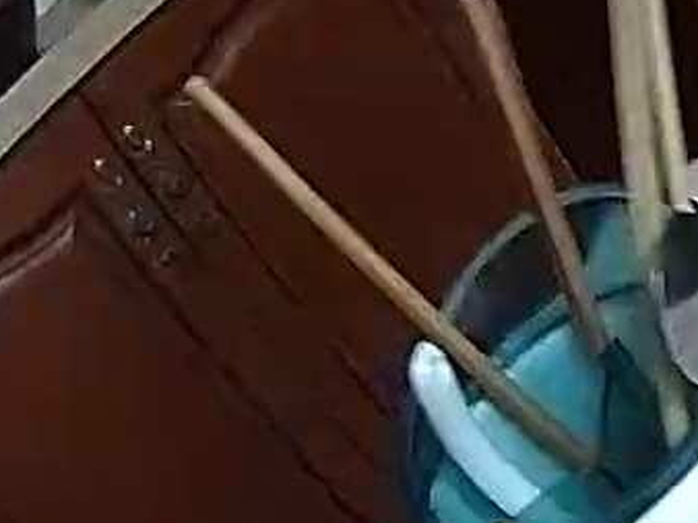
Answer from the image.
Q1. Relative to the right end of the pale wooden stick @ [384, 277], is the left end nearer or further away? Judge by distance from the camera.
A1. nearer

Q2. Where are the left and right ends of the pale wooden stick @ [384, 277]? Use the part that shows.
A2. [190, 76] and [590, 469]

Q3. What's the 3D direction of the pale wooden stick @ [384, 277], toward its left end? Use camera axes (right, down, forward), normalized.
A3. [-0.73, -0.67, -0.15]

